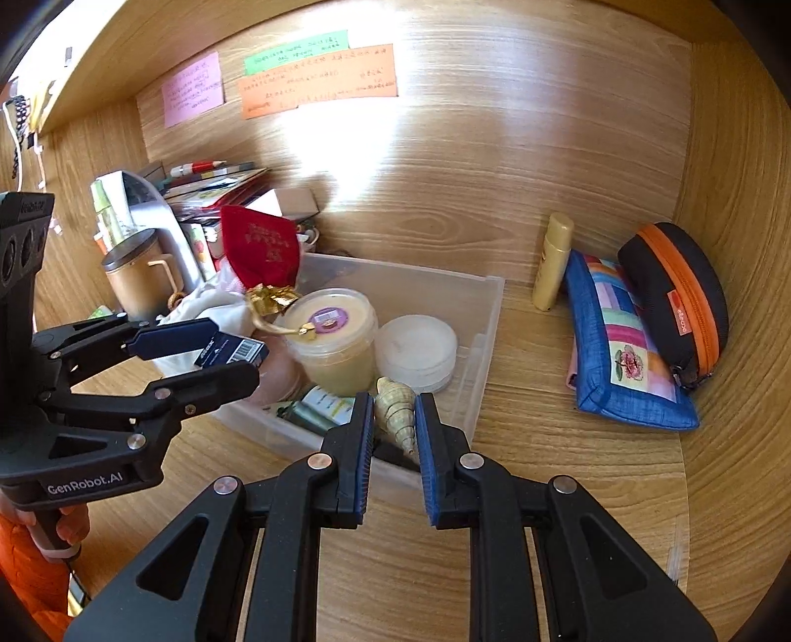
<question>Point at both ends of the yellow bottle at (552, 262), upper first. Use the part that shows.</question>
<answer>(563, 213) and (539, 310)</answer>
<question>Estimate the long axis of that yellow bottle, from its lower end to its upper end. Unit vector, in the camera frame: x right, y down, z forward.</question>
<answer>[-0.05, -0.75, -0.66]</answer>
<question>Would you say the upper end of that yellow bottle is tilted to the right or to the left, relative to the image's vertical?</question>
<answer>right</answer>
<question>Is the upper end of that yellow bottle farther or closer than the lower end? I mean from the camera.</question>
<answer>closer</answer>
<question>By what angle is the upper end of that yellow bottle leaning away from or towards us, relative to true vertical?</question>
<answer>0°</answer>
